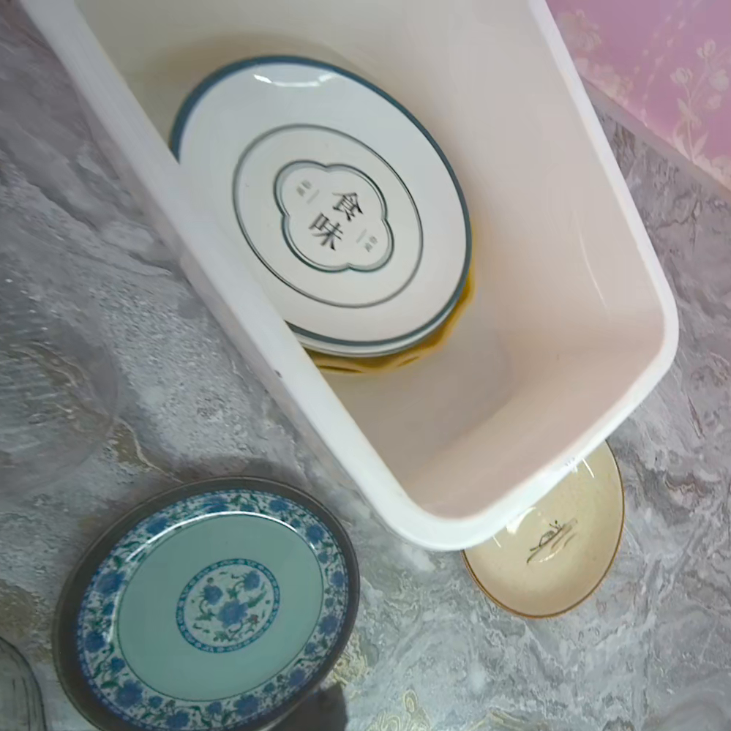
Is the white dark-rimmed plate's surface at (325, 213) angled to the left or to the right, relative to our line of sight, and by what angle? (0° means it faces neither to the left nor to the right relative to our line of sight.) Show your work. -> Normal (right, down, forward): x=0.23, y=-0.17, z=-0.96
Result: right by 12 degrees
